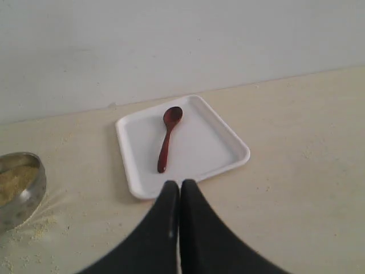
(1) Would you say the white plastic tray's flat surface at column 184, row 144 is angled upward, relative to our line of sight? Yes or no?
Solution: yes
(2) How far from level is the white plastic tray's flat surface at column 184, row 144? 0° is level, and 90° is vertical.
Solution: 0 degrees
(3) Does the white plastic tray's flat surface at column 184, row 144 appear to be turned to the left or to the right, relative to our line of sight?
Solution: left
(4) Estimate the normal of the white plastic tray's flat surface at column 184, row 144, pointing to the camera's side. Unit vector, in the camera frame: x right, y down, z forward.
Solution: [-0.17, -0.80, -0.57]
